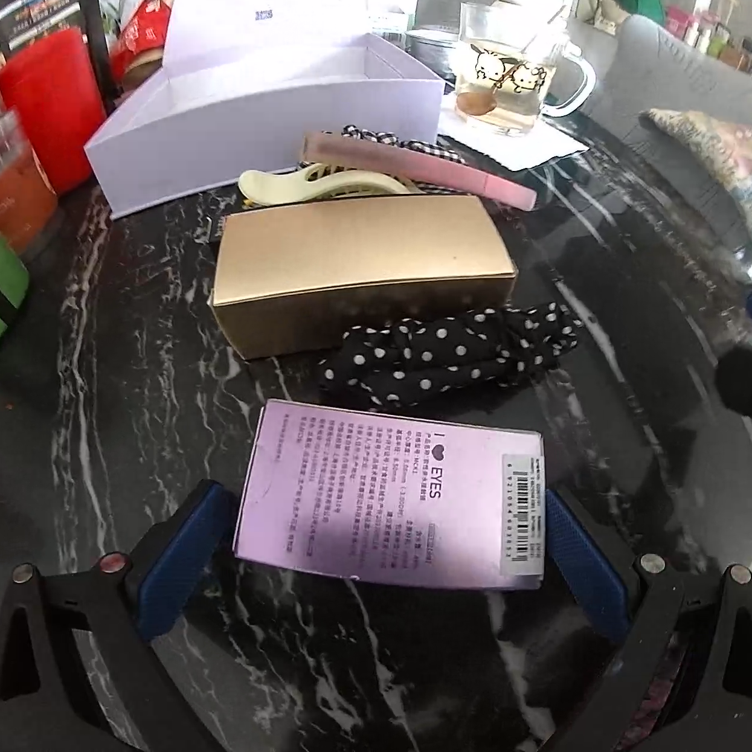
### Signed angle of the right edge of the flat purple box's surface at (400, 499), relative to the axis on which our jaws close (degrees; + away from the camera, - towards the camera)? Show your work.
Normal (right, down, forward): x=0.00, y=-0.50, z=-0.87
Line between the fingertips: x=1.00, y=0.01, z=0.01
Result: 0

